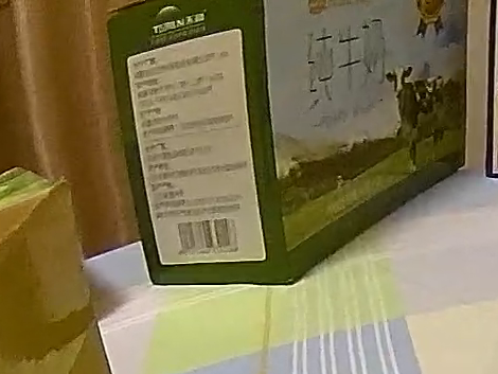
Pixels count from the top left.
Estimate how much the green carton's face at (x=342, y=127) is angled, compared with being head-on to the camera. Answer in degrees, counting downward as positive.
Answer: -1
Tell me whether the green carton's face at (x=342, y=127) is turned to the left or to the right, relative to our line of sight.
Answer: Right
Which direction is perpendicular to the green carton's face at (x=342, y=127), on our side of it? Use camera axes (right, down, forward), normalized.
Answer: (0.78, -0.01, -0.62)
